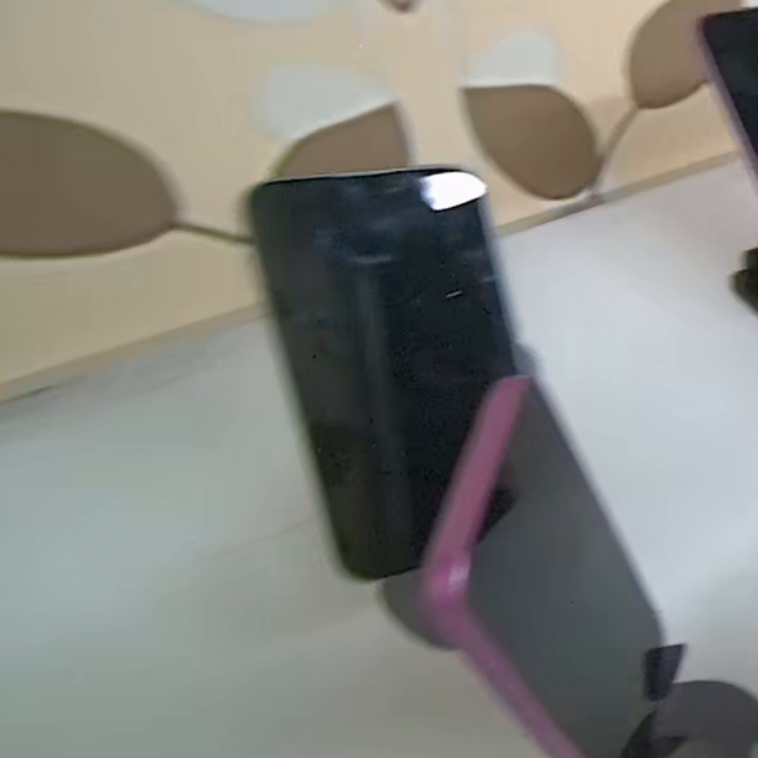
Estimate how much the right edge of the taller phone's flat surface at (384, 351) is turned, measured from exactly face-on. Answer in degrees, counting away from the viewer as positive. -6
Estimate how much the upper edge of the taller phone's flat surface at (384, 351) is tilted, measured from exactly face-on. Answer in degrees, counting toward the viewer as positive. 5
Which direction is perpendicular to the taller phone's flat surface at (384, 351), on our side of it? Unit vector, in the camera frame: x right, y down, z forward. (-0.11, 0.11, -0.99)
